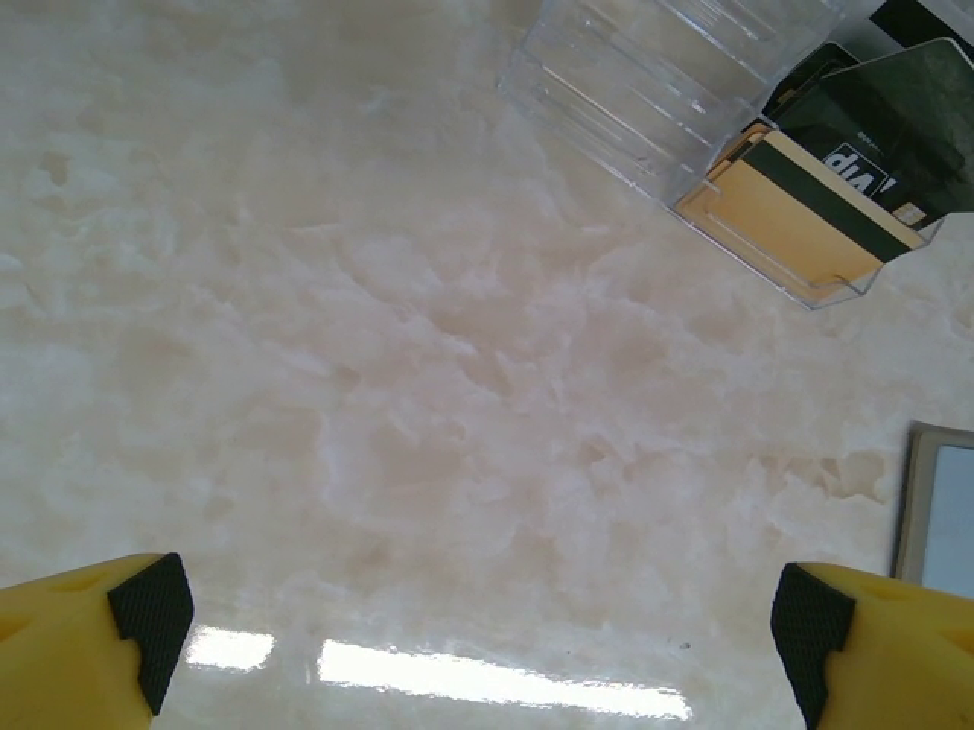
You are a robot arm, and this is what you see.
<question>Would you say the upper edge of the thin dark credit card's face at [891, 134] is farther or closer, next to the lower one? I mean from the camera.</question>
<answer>Closer</answer>
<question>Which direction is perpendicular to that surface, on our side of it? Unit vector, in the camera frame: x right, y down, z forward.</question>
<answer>x=-0.29, y=0.71, z=-0.64</answer>
